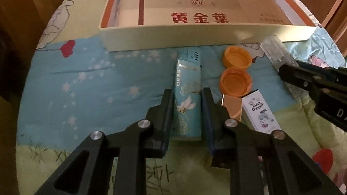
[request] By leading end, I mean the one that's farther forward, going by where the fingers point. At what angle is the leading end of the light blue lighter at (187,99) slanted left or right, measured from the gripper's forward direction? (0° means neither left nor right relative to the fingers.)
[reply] 1 degree left
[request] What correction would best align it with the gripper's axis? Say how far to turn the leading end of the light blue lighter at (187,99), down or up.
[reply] turn it 35 degrees down
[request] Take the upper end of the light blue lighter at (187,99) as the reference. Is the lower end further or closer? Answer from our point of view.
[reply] closer
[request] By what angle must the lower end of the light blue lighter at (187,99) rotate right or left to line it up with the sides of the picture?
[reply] turn it 1 degree left
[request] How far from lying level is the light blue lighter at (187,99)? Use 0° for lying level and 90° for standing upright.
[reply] 1 degree
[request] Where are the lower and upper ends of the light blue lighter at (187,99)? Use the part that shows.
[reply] (187,140) and (186,57)
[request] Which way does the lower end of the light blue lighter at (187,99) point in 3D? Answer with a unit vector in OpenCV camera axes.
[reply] [-0.04, 0.92, -0.40]
